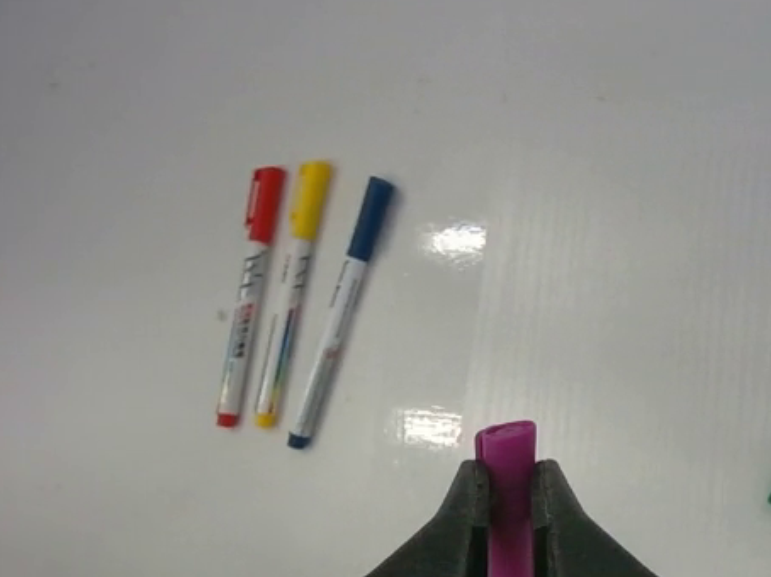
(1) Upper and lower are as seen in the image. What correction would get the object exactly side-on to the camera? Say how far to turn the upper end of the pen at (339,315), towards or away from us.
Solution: Turn it 3 degrees away from us
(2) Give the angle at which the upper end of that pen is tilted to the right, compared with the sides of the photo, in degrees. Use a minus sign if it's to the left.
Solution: 18
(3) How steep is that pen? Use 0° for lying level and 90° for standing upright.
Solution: 1 degree
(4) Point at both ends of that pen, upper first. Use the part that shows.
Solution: (383,180) and (297,449)
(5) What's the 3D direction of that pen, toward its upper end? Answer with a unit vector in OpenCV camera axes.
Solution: x=0.32, y=-0.95, z=0.01
